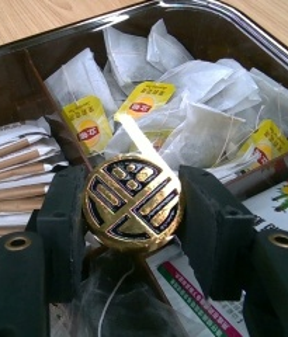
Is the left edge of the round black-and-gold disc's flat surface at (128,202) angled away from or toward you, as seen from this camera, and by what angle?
Toward by 2°

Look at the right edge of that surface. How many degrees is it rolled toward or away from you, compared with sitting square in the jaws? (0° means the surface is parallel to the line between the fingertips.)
Toward by 3°

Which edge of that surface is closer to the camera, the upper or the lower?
Lower

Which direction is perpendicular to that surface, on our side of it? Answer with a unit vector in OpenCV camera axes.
[0.06, -0.54, -0.84]

